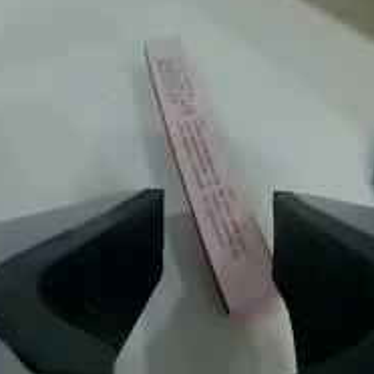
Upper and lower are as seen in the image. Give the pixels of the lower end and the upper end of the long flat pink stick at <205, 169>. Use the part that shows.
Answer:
<263, 310> and <158, 37>
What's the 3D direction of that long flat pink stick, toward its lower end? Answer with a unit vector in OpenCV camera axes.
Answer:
(0.30, 0.89, -0.34)
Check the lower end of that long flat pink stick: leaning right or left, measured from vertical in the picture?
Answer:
right
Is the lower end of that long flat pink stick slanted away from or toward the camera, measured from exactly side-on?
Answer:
toward
